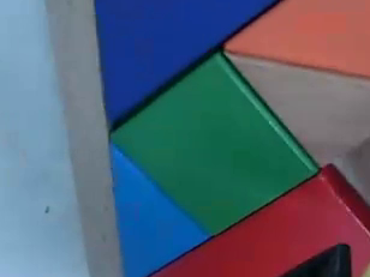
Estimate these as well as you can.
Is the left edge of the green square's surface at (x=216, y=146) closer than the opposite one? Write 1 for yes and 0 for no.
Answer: 0
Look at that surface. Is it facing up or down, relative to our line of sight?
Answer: Down.
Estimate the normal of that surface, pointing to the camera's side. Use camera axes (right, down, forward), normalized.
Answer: x=-0.32, y=0.50, z=-0.81
